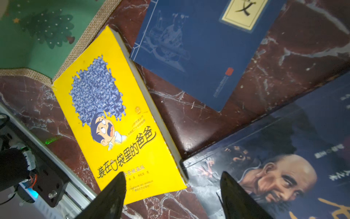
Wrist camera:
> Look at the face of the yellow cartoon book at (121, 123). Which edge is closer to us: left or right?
right
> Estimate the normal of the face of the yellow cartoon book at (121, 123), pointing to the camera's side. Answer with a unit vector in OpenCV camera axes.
(-0.28, 0.15, -0.95)
